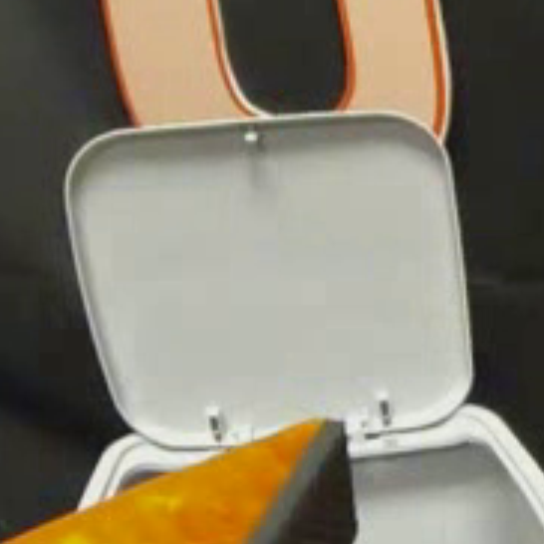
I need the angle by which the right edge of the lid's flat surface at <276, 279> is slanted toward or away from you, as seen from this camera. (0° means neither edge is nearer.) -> Away from me by 3 deg.
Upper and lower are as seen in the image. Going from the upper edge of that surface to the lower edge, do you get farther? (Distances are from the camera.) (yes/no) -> Yes.
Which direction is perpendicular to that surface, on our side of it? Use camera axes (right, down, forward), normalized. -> (0.05, 0.33, -0.94)
